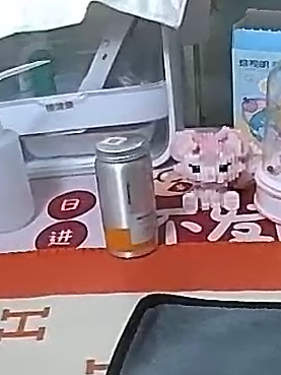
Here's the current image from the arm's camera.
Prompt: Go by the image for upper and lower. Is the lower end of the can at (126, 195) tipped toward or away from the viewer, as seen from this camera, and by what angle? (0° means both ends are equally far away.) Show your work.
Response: Ends: lower (129, 257); upper (122, 133)
Axis, upper to lower (right, down, forward): (0.05, 0.93, 0.37)
Result: away by 23 deg

